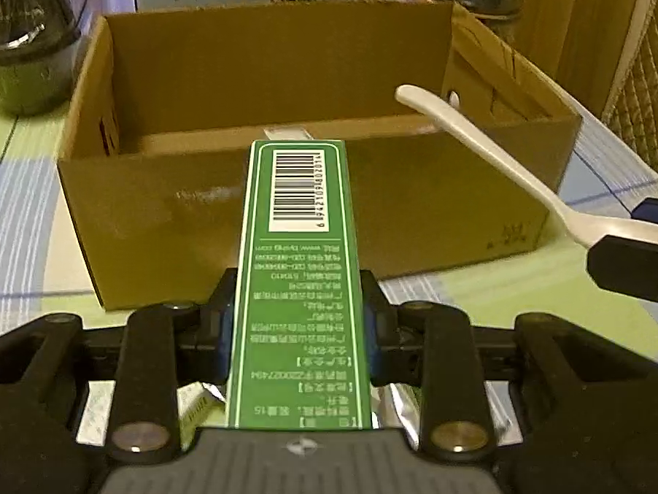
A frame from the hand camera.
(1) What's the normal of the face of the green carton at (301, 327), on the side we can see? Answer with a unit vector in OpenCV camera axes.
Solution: x=-0.02, y=-0.69, z=-0.72
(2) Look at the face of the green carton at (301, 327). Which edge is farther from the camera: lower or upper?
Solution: upper
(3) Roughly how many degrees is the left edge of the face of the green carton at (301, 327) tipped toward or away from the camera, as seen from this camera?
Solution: 4° away
